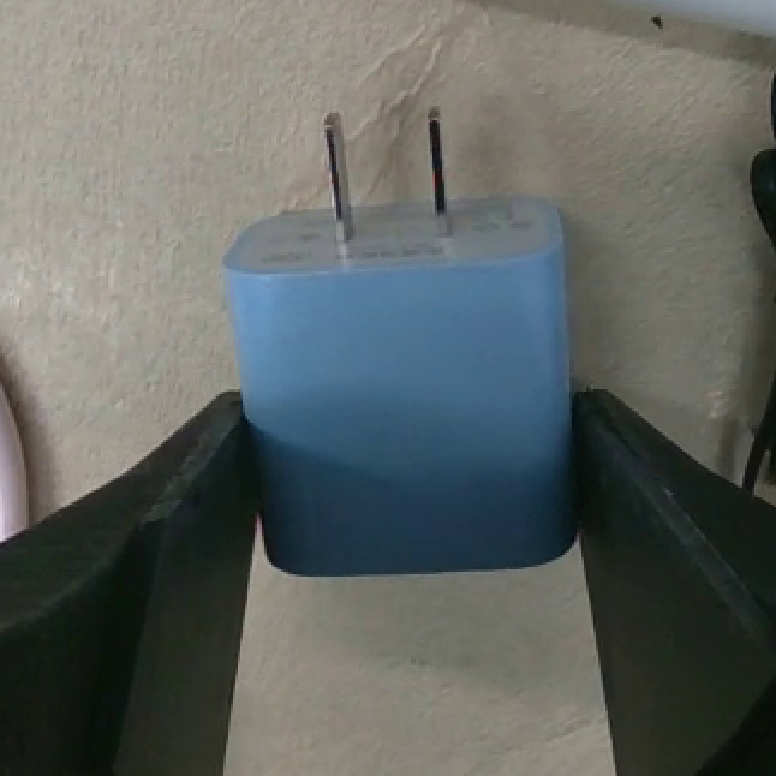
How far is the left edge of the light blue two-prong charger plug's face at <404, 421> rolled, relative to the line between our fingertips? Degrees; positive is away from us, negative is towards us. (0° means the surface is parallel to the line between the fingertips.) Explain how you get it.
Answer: Normal (right, down, forward): [-0.11, 0.42, -0.90]
Line between the fingertips: [1.00, 0.00, -0.04]
Result: 4
